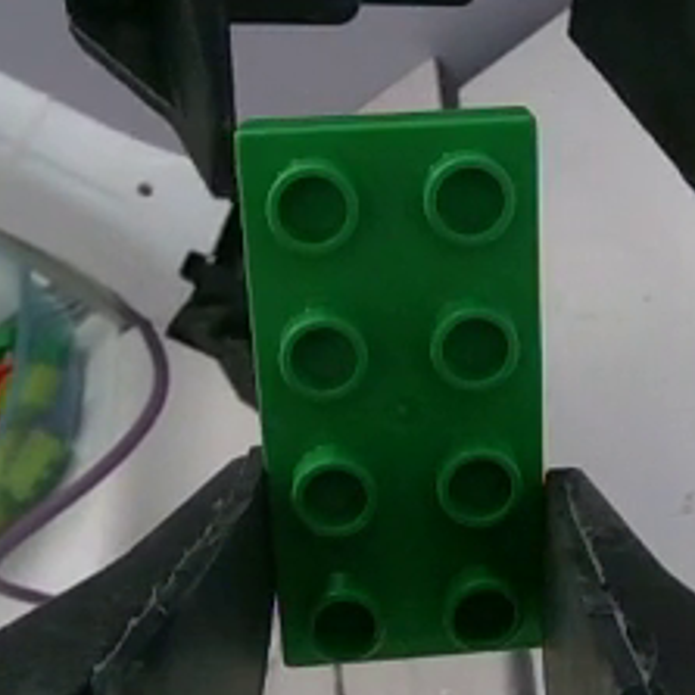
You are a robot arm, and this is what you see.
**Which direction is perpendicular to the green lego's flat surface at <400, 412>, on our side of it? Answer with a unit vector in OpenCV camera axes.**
x=-0.08, y=0.28, z=-0.96

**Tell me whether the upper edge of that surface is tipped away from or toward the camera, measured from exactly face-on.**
toward

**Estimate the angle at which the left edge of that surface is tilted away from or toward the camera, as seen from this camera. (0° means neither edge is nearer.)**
away by 2 deg

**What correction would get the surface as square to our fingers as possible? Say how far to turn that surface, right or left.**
turn it left by 1 deg

